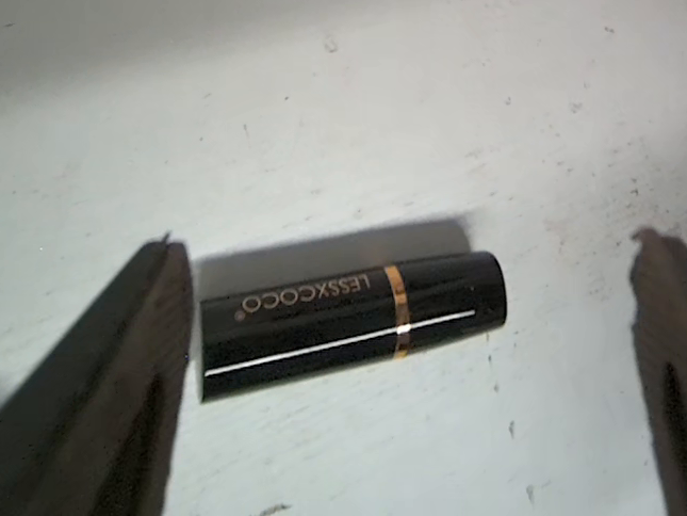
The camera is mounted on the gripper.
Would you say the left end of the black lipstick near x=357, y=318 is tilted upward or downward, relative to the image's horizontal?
Downward
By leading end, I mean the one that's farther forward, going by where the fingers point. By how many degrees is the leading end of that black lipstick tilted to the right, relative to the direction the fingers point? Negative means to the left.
70
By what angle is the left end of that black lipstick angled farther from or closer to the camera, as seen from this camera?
Closer to the camera by 17 degrees
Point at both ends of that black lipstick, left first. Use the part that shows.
x=200, y=355 and x=504, y=283
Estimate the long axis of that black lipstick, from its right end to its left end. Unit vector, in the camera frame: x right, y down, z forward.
[-0.95, 0.14, -0.27]
